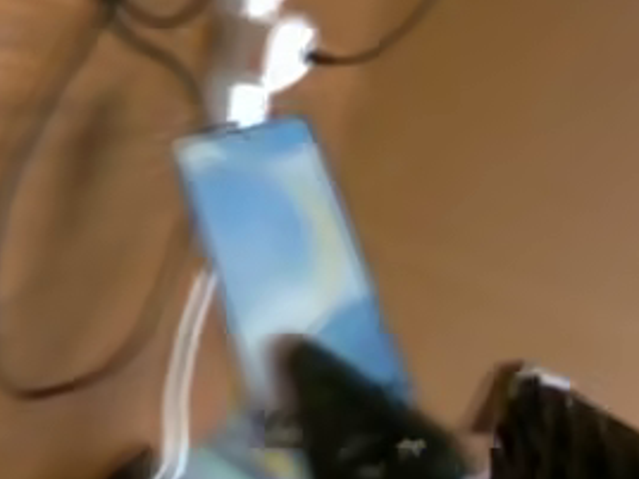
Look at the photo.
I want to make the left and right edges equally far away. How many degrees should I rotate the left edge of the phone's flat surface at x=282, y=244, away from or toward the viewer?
Turn it 16 deg away from the viewer

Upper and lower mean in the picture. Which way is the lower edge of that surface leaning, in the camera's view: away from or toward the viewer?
Toward the viewer

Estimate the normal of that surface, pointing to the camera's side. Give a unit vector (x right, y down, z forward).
(0.30, -0.27, -0.92)

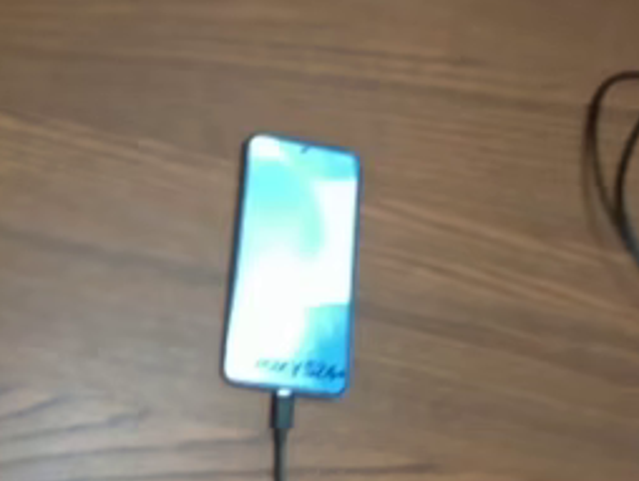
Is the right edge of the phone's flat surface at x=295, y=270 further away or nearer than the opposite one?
Further away

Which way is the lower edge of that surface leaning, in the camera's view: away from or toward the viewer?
Toward the viewer

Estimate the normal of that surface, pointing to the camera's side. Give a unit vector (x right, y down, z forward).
(0.37, -0.31, -0.87)

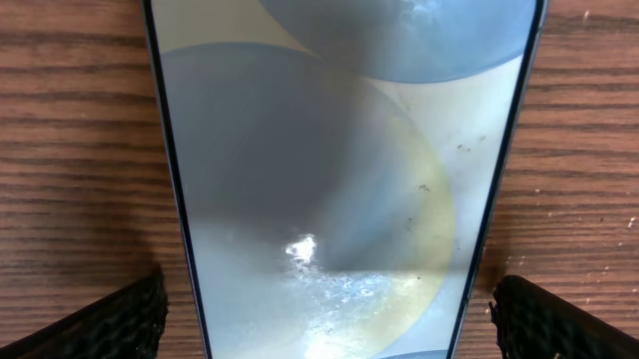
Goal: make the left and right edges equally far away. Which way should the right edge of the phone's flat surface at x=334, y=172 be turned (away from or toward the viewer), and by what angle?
Turn it 3 deg toward the viewer

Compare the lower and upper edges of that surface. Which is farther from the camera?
The lower edge

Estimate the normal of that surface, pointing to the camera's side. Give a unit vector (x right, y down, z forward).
(0.01, 0.39, -0.92)

